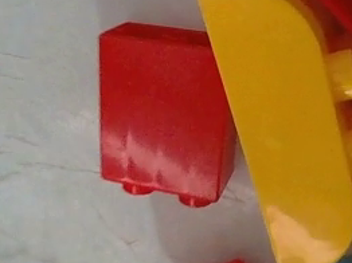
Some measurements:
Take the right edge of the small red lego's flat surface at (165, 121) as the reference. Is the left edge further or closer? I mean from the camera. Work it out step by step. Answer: Normal (right, down, forward): x=-0.35, y=0.37, z=-0.86
Result: further
